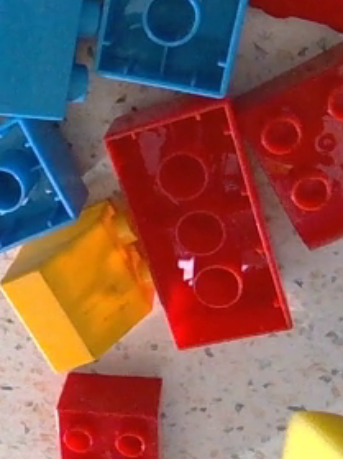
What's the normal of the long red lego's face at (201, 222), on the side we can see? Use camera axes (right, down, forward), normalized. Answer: (-0.02, 0.37, -0.93)
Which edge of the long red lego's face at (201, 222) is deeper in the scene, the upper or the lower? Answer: lower
